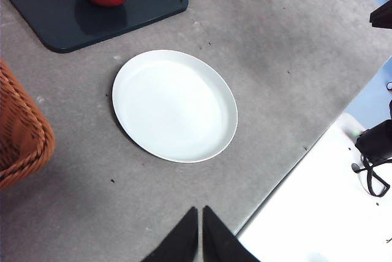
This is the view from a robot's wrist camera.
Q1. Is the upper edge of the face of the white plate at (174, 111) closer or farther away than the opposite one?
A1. Farther away.

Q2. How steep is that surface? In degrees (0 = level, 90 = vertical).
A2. 1 degree.

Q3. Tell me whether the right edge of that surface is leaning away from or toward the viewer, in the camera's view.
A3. Away.

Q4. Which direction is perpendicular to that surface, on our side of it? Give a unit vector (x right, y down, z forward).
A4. [0.35, -0.43, -0.84]

